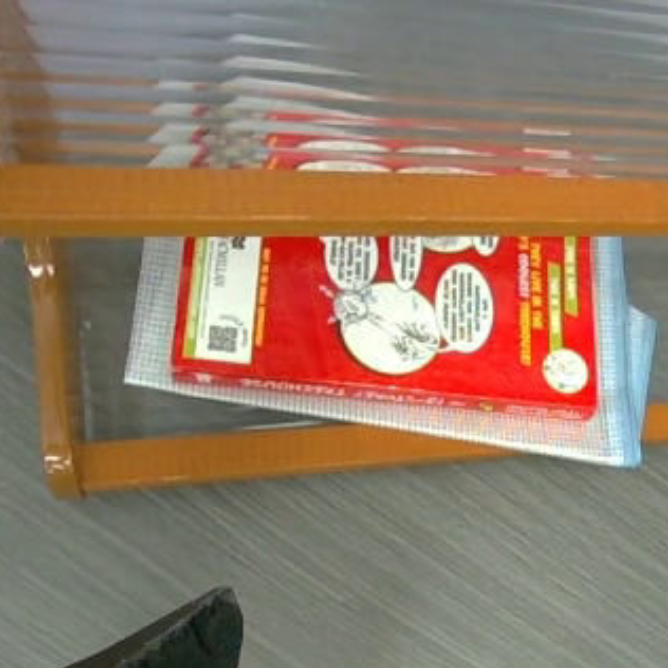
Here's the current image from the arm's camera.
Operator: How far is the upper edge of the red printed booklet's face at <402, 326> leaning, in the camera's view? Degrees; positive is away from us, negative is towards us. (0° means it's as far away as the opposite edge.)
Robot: 27
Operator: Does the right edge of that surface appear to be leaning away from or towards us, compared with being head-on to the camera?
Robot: away
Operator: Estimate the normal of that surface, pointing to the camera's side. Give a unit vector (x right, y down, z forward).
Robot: [0.09, -0.44, -0.89]
